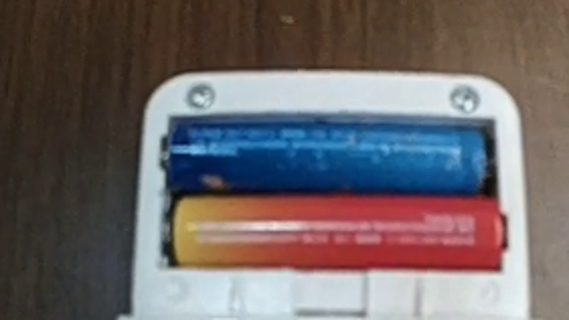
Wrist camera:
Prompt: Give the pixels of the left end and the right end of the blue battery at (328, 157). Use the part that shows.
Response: (167, 158) and (489, 163)

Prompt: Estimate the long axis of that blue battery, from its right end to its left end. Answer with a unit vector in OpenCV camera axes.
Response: x=-1.00, y=-0.01, z=0.06

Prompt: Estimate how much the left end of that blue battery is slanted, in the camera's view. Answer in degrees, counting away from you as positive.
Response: 0

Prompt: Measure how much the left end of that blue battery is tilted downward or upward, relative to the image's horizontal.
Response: 1 deg up

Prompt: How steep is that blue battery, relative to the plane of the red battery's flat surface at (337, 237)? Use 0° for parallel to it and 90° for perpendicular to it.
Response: 0 deg

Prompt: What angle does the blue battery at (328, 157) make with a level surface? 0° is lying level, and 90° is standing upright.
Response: 0 deg

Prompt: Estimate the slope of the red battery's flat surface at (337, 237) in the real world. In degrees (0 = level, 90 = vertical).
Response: 6 deg

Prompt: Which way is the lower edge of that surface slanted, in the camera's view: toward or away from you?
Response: toward

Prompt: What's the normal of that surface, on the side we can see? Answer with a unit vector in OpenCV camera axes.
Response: x=-0.06, y=-0.42, z=-0.91

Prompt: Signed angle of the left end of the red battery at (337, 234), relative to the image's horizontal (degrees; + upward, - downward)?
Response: 0

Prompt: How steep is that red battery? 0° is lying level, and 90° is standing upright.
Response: 0 deg

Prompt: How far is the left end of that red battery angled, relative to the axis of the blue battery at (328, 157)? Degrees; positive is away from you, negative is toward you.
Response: 0

